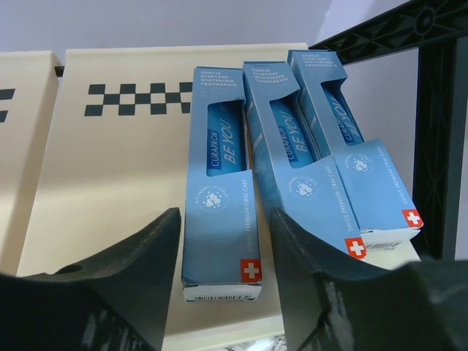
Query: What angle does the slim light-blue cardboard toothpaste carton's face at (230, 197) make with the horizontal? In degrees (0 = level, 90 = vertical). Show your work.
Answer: Normal (right, down, forward): x=0.12, y=-0.58, z=-0.81
Up: x=0.09, y=-0.55, z=-0.83
Result: 2 degrees.
